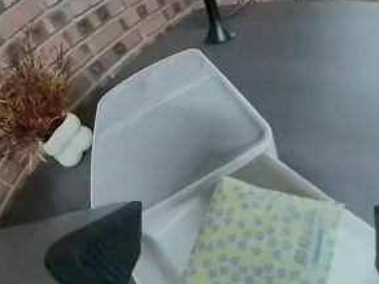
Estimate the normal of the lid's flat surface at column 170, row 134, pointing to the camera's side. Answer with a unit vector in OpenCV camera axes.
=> (-0.41, -0.55, -0.73)
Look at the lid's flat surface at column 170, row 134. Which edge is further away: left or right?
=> The left edge.
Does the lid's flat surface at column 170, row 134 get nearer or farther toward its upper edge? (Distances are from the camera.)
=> Farther.
